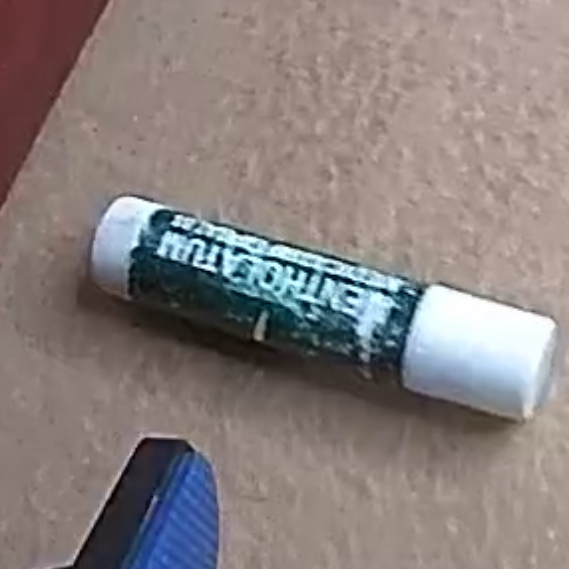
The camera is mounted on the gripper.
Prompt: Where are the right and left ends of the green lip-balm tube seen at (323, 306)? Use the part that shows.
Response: (554, 374) and (94, 234)

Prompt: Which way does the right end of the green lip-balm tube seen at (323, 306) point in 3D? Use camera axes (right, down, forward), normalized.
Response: (0.91, 0.27, -0.31)

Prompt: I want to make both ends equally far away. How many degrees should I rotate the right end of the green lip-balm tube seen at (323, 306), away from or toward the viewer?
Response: Turn it away from the viewer by 17°.

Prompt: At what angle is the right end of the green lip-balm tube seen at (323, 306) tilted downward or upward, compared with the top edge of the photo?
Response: Downward by 17°.

